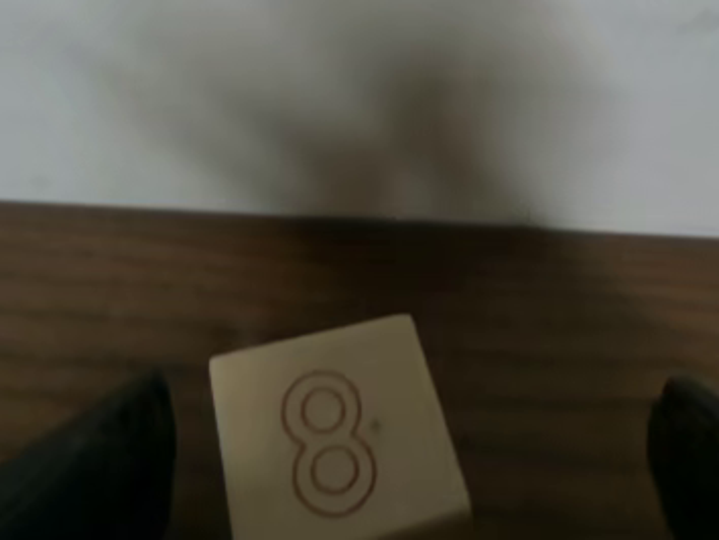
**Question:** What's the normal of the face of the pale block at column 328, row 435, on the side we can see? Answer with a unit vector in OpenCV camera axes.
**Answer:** x=0.06, y=-0.42, z=-0.90

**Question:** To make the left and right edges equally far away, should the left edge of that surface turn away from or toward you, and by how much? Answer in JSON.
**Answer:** {"turn": "away", "degrees": 1}

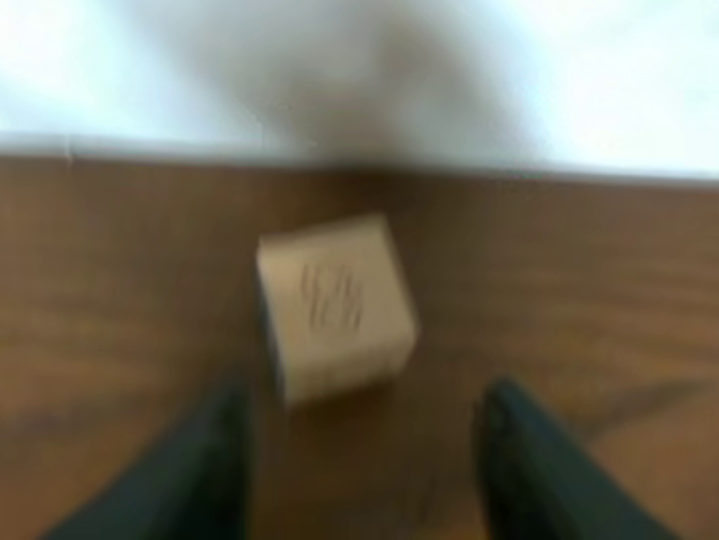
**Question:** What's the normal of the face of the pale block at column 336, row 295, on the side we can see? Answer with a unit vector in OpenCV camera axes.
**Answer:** x=0.11, y=-0.31, z=-0.94

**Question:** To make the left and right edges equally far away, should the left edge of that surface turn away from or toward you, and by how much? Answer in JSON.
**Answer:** {"turn": "away", "degrees": 5}

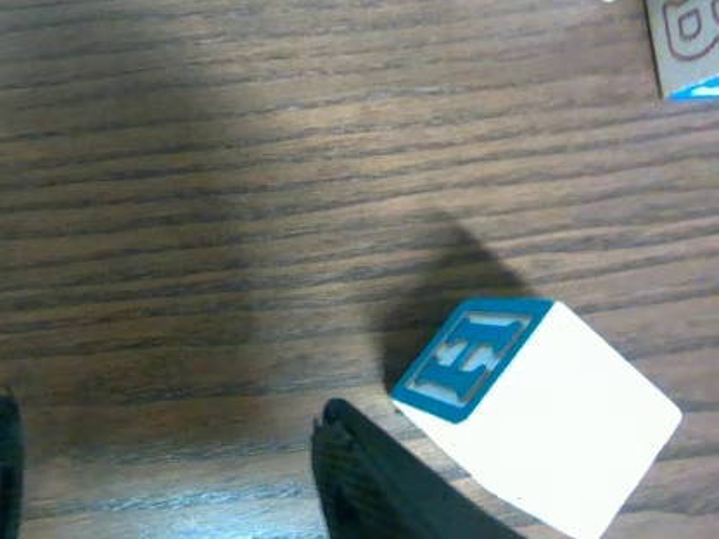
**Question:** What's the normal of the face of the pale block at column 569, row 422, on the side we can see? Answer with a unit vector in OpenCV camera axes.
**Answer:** x=0.37, y=-0.07, z=-0.93

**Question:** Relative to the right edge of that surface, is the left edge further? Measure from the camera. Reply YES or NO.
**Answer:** NO

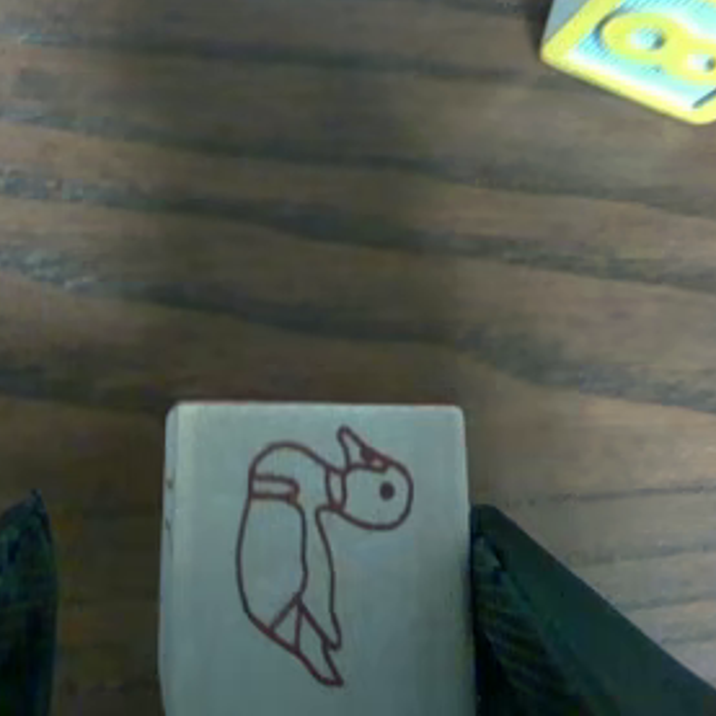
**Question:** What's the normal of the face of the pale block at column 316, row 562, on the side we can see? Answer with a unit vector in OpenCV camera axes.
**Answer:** x=0.24, y=-0.11, z=-0.96

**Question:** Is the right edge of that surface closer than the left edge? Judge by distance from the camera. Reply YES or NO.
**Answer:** NO

